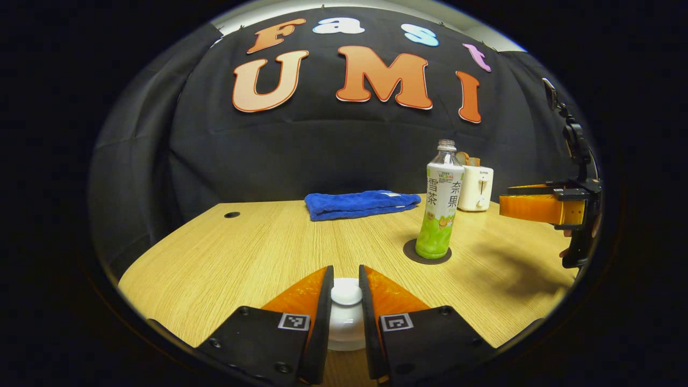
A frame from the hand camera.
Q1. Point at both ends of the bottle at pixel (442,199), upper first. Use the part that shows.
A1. (448,139) and (426,258)

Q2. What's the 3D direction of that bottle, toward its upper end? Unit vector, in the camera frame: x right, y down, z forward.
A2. x=0.00, y=-0.96, z=-0.26

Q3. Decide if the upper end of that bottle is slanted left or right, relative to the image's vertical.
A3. right

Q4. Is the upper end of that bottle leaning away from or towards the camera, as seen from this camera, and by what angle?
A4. 17° towards

